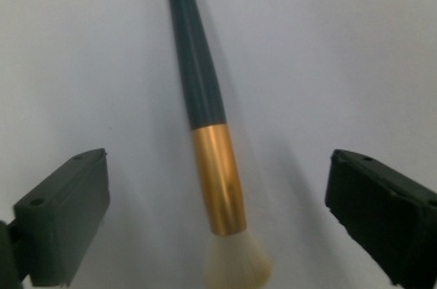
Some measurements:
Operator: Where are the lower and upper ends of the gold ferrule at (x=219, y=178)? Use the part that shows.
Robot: (x=230, y=234) and (x=208, y=126)
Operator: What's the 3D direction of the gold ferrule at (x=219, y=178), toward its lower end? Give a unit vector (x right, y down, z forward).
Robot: [0.21, 0.98, -0.07]
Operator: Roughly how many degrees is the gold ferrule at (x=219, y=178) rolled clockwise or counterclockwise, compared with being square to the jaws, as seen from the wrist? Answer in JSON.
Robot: {"direction": "counterclockwise", "degrees": 13}
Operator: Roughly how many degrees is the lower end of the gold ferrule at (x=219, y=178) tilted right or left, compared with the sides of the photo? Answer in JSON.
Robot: {"direction": "right", "degrees": 12}
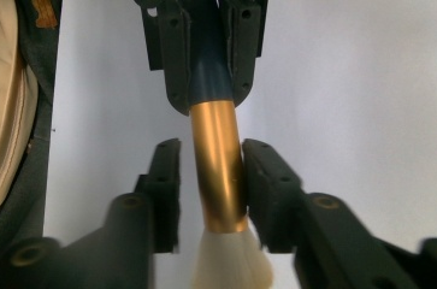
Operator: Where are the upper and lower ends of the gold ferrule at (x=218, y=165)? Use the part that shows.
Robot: (x=212, y=101) and (x=225, y=232)
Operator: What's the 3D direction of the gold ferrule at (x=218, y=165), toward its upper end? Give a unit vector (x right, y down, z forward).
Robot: [-0.10, -0.99, 0.06]
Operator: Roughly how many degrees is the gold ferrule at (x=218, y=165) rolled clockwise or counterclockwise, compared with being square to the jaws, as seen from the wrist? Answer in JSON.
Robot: {"direction": "counterclockwise", "degrees": 6}
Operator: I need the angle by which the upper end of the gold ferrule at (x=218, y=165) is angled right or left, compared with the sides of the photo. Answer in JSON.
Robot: {"direction": "left", "degrees": 6}
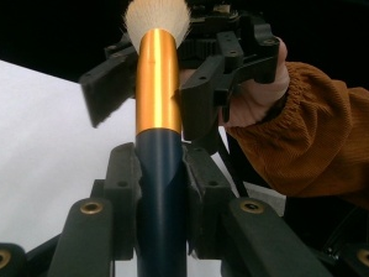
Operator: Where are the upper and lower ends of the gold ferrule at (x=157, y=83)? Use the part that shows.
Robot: (x=158, y=28) and (x=157, y=132)
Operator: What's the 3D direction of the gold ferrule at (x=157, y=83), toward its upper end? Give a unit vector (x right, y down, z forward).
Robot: [-0.03, -0.91, 0.42]
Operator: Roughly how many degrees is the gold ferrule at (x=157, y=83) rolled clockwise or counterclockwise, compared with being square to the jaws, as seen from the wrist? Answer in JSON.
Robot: {"direction": "clockwise", "degrees": 4}
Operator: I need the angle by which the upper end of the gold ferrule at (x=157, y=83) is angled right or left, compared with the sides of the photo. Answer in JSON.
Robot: {"direction": "right", "degrees": 1}
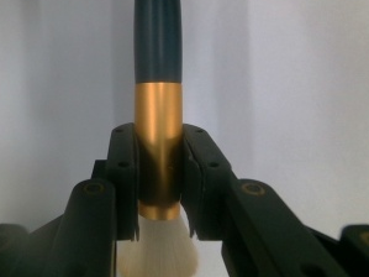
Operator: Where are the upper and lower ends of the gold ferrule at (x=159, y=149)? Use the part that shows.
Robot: (x=156, y=82) and (x=163, y=219)
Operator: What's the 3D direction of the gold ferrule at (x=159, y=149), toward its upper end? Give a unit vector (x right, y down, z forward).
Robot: [-0.03, -0.98, -0.21]
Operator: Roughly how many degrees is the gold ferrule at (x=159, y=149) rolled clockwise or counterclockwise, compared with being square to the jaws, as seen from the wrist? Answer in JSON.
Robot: {"direction": "counterclockwise", "degrees": 4}
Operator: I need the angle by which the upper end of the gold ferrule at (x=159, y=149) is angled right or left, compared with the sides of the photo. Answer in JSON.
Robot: {"direction": "left", "degrees": 3}
